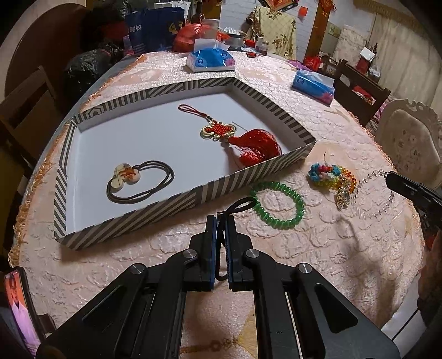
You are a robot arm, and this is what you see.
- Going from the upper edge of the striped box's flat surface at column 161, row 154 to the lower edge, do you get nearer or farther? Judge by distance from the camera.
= Nearer
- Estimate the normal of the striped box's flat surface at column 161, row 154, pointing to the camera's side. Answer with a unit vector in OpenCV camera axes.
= x=0.11, y=-0.58, z=-0.80
